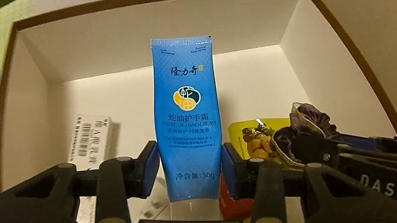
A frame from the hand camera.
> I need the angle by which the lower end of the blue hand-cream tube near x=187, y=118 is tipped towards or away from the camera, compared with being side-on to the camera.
Towards the camera by 22°
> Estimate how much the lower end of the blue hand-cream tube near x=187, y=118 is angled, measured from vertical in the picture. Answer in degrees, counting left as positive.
-5
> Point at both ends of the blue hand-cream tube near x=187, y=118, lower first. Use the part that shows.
x=194, y=200 and x=180, y=36
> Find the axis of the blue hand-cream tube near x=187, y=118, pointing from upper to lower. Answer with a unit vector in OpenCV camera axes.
x=0.10, y=0.92, z=-0.37
